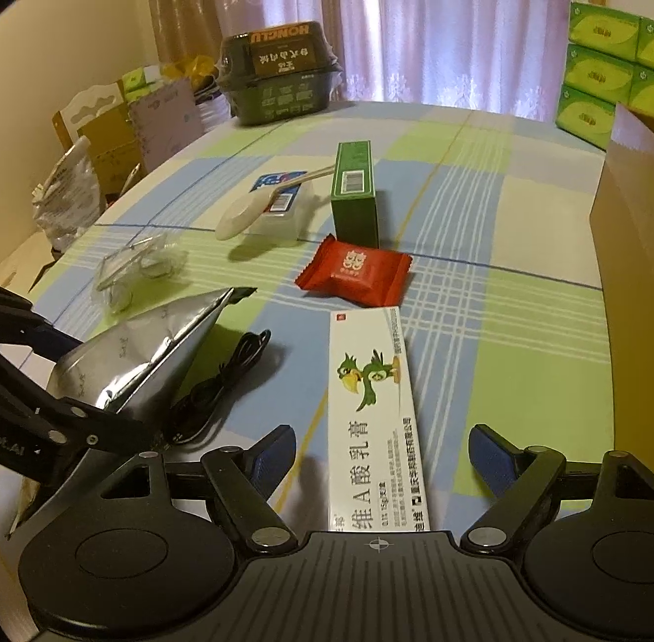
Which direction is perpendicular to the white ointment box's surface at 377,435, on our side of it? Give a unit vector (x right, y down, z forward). (-0.19, -0.65, -0.74)
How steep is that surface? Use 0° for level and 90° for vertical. 3 degrees
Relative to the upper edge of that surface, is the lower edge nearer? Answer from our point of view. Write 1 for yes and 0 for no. 1
